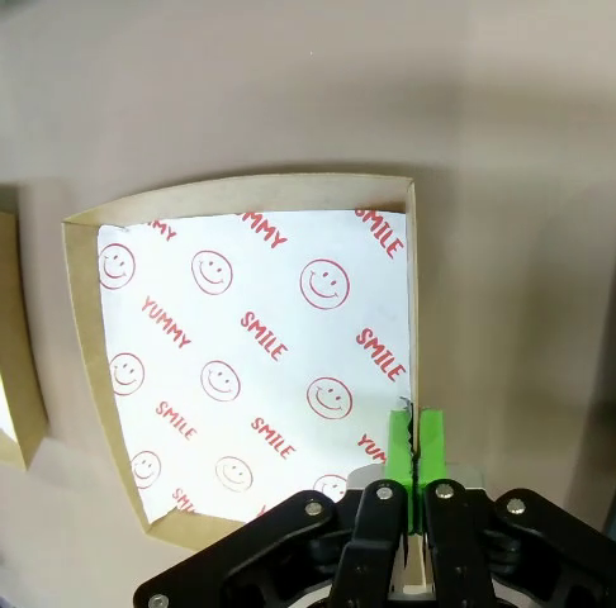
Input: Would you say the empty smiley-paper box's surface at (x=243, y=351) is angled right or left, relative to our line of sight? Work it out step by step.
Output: Normal (right, down, forward): x=-0.31, y=0.23, z=-0.92
Result: Left
